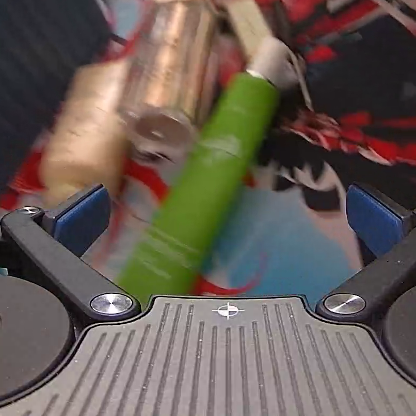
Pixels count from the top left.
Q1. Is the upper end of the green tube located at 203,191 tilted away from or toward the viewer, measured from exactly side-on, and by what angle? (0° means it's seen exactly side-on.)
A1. away by 15 deg

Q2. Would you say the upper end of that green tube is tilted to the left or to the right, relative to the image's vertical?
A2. right

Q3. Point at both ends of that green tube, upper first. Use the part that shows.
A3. 261,77 and 144,304

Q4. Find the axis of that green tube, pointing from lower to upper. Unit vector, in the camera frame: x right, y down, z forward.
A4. (0.44, -0.88, 0.20)

